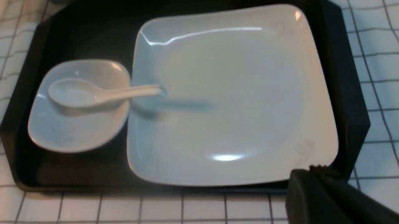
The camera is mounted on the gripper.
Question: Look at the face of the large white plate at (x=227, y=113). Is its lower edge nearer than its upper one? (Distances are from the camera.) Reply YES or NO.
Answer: YES

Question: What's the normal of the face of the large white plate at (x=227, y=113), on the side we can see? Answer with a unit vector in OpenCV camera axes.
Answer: (-0.12, -0.46, -0.88)

